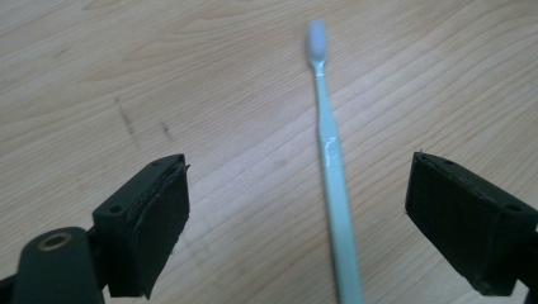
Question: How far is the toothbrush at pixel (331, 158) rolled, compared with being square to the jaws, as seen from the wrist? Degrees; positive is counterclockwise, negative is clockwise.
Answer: 6

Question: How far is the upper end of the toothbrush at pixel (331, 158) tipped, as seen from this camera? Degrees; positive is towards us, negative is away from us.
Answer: -14

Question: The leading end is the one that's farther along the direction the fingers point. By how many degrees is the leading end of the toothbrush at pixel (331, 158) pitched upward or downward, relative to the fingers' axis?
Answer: 59 degrees up

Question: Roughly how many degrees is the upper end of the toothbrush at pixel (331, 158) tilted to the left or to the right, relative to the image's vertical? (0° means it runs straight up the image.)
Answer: 8 degrees left

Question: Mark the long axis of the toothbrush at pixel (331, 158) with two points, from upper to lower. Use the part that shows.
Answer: (312, 21) and (351, 303)

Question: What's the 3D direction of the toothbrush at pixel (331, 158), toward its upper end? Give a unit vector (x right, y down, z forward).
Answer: (-0.08, -0.97, 0.23)

